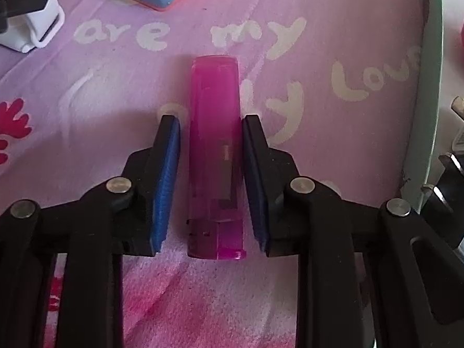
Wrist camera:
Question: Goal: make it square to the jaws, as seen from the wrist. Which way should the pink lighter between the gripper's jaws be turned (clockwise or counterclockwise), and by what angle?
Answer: turn it counterclockwise by 2°

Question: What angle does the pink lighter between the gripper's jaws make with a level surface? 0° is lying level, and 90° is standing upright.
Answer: 1°

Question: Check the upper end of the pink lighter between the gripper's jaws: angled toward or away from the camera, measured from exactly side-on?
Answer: away

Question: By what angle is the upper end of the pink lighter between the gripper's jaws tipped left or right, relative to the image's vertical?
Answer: right by 1°

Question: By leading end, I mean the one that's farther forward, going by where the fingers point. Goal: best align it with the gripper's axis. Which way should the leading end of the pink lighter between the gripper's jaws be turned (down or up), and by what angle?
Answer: turn it down by 46°

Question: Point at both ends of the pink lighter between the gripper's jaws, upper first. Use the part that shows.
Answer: (216, 55) and (212, 260)

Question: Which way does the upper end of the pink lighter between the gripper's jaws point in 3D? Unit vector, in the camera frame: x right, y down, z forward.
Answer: [0.00, -0.99, 0.10]

